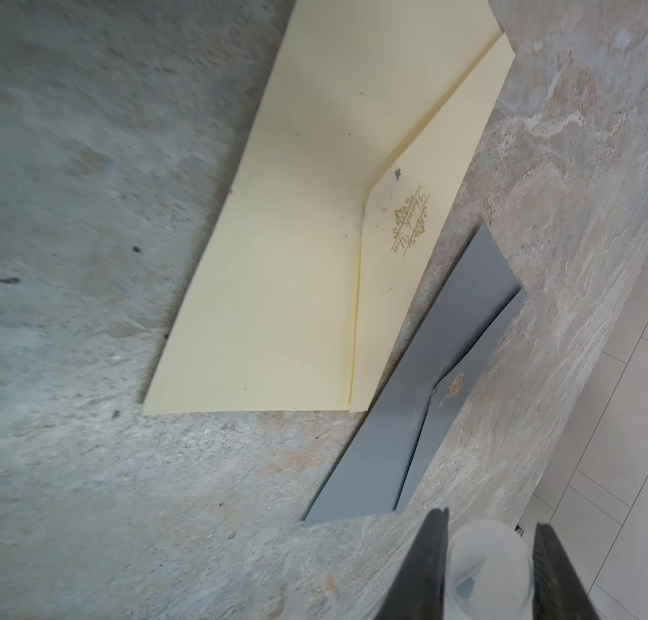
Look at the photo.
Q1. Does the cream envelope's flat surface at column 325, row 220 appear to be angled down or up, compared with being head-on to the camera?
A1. Down

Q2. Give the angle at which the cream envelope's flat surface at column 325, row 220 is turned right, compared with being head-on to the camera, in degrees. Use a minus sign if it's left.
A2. 28

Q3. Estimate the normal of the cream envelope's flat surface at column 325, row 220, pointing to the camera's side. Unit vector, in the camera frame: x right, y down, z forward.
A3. (0.47, 0.37, -0.80)

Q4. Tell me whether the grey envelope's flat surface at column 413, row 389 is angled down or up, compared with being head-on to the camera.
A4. Down

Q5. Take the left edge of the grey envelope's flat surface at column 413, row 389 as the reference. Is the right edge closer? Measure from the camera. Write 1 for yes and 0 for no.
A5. 0

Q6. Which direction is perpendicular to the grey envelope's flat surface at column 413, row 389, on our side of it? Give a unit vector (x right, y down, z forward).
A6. (0.48, 0.37, -0.79)

